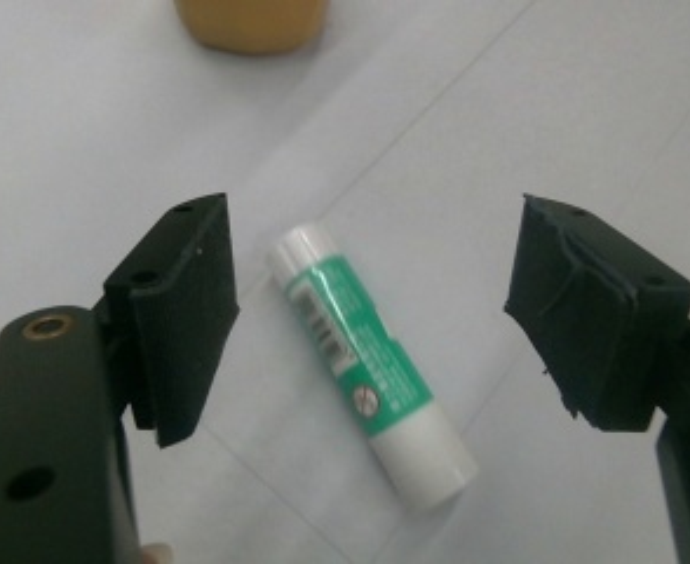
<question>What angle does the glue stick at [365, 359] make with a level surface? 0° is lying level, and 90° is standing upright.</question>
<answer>0°.</answer>
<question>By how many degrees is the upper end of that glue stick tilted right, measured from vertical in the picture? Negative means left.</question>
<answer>-32</answer>
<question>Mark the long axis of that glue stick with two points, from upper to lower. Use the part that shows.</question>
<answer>[287, 233] and [450, 497]</answer>
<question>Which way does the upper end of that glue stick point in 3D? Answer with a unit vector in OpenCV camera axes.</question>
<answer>(-0.52, -0.82, 0.24)</answer>
